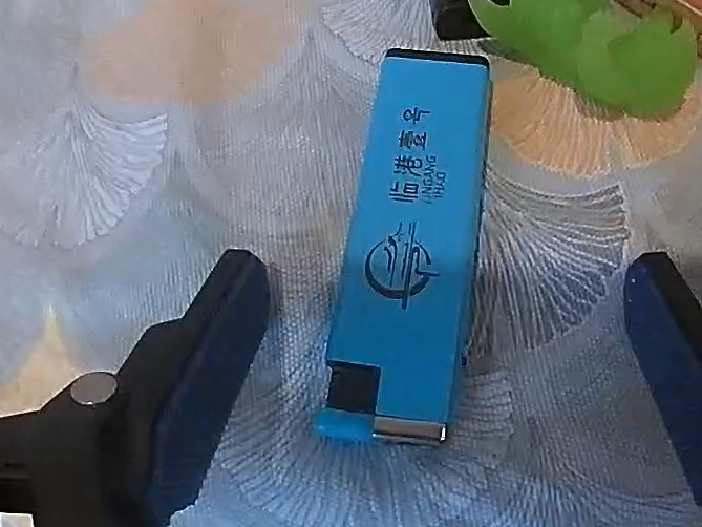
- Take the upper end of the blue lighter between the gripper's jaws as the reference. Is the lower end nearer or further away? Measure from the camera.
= nearer
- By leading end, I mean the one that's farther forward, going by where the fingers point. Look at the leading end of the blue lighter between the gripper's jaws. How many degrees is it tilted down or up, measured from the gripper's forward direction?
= up by 40 degrees
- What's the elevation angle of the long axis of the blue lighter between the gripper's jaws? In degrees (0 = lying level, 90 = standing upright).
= 0 degrees
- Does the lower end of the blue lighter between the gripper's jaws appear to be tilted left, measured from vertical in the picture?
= yes
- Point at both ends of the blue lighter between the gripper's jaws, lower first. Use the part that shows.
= (378, 446) and (443, 51)
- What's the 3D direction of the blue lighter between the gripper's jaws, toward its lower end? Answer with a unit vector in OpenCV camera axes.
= [-0.19, 0.93, -0.30]
